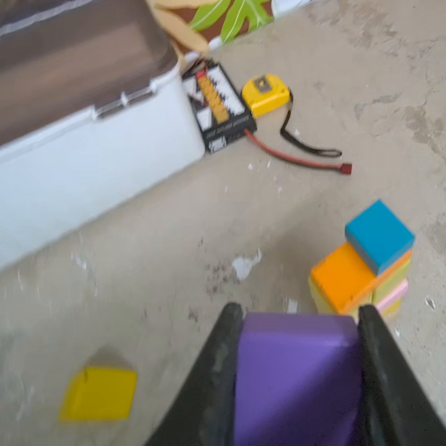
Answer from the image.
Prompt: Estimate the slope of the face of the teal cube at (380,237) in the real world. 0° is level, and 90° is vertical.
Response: 2 degrees

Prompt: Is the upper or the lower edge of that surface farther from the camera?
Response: Upper

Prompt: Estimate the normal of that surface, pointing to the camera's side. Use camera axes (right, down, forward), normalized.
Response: [-0.24, -0.46, -0.85]

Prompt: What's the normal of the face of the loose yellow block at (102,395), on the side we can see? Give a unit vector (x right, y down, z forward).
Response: [0.47, -0.33, -0.82]

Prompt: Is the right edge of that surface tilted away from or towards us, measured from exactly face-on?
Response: Away

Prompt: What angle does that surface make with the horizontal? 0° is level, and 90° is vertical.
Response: 44 degrees

